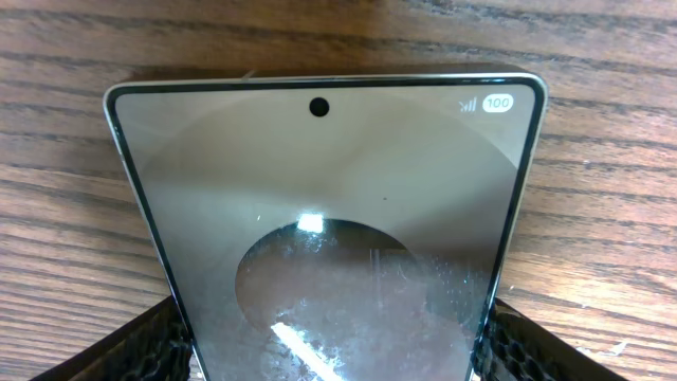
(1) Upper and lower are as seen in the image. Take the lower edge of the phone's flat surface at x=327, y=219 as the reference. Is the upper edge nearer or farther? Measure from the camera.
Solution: nearer
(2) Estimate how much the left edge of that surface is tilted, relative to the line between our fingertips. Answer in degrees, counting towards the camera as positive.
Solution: -1
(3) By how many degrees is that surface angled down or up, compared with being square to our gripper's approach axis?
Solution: 1 degree down
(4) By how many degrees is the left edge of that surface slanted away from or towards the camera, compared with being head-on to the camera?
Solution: 3 degrees away
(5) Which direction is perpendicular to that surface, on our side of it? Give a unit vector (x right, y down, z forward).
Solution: x=-0.02, y=0.46, z=-0.89
